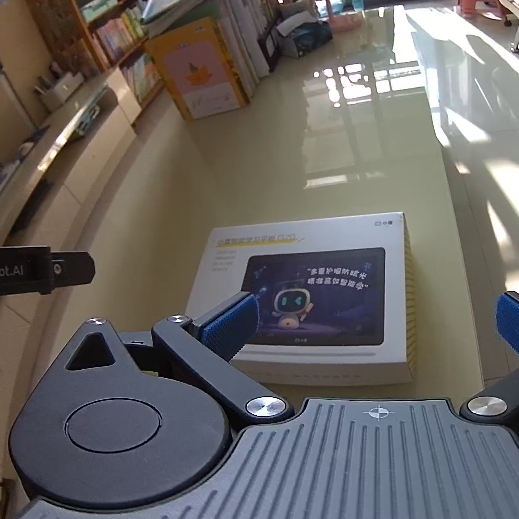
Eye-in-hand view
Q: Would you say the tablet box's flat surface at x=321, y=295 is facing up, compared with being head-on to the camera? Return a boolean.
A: True
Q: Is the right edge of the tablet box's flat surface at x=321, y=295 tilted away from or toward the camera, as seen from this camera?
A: Toward.
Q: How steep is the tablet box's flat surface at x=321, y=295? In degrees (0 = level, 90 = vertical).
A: 1 degree.
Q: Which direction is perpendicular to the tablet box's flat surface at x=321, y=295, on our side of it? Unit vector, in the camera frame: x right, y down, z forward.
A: x=-0.41, y=-0.57, z=-0.72
